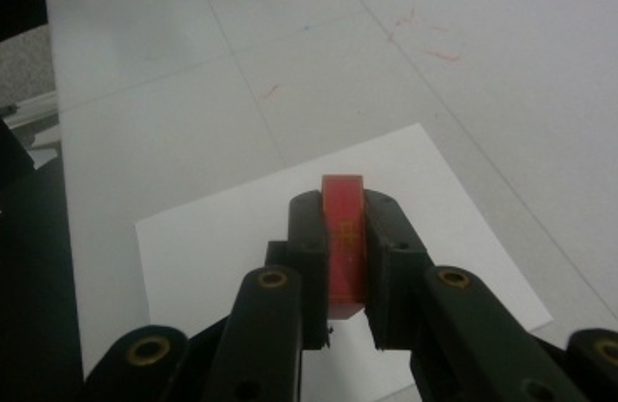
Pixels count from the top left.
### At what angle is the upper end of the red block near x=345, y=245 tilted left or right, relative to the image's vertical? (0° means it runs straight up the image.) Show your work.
Ends: upper x=340, y=175; lower x=350, y=318
Result: Left by 4°

